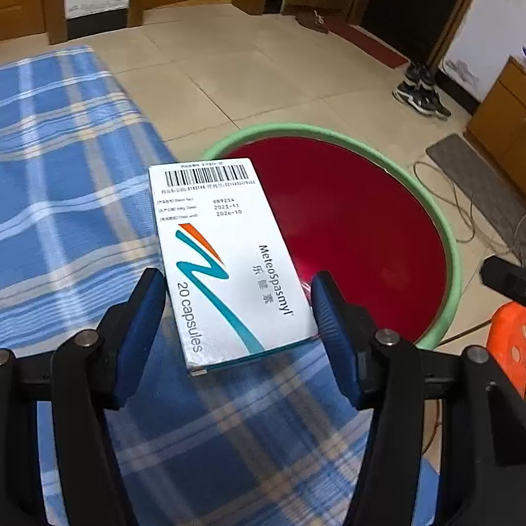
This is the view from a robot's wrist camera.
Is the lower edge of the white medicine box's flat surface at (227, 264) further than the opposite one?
No

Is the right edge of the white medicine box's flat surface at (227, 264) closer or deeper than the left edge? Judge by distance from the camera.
Deeper

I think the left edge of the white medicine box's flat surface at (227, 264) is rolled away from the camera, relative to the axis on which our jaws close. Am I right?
No

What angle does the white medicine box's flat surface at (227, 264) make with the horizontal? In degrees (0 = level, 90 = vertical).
3°

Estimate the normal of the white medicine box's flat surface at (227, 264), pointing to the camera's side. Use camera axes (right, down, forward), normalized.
(0.22, -0.40, -0.89)

